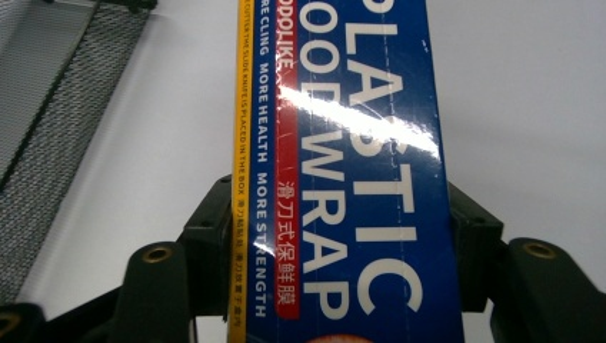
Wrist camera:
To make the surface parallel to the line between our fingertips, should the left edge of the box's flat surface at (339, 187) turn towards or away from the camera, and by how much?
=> turn it 2 degrees towards the camera
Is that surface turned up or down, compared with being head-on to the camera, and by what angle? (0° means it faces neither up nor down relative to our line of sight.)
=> 10 degrees up
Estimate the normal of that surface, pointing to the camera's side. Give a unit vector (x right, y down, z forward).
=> [-0.03, -0.23, -0.97]
